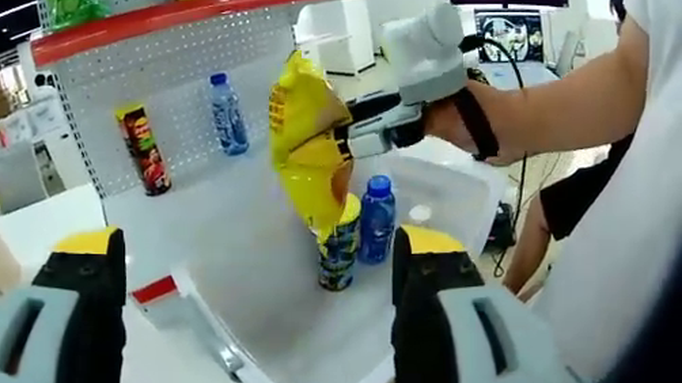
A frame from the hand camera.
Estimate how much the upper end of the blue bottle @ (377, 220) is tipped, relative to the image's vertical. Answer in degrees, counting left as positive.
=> -5
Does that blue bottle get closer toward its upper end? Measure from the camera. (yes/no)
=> yes
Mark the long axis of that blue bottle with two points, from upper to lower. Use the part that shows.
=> (380, 175) and (372, 264)
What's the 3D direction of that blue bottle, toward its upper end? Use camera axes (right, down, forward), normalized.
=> [-0.03, -0.83, -0.56]
